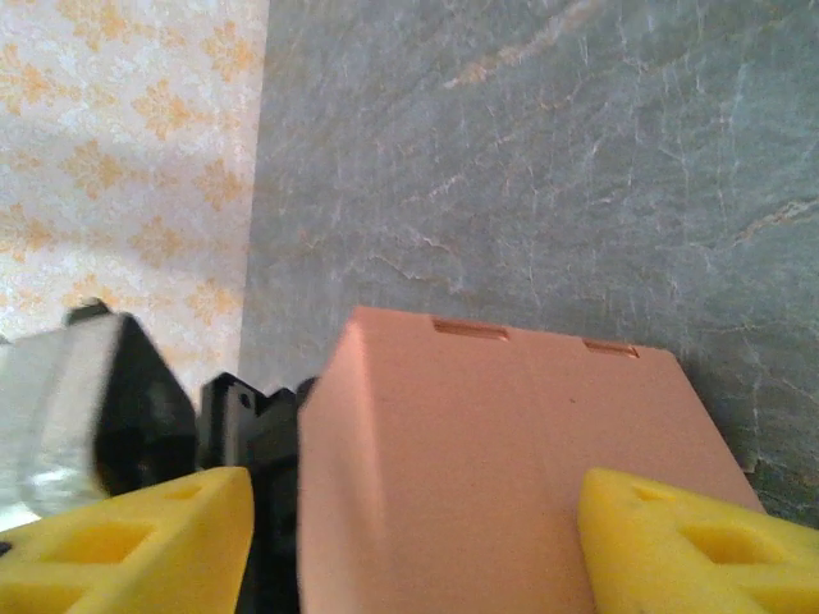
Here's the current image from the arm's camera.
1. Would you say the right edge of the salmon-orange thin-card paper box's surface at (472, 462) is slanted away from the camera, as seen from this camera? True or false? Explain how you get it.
Normal (right, down, forward): [0.35, -0.66, -0.67]
Result: true
